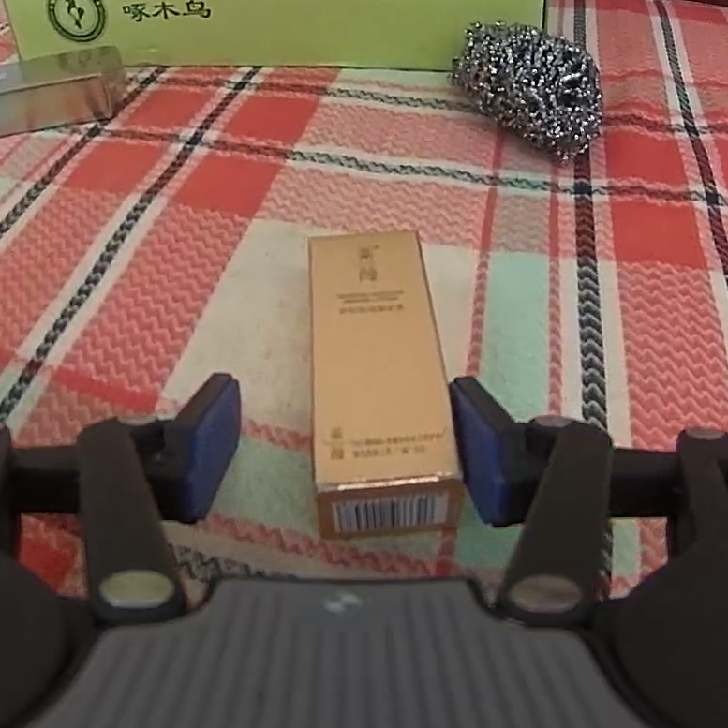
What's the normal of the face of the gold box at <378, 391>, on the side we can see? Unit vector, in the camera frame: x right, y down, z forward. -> (-0.04, -0.64, -0.77)
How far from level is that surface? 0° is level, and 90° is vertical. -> 1°
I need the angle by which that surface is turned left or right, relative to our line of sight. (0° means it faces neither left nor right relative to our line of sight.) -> 2° left
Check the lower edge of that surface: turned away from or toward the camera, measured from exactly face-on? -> toward
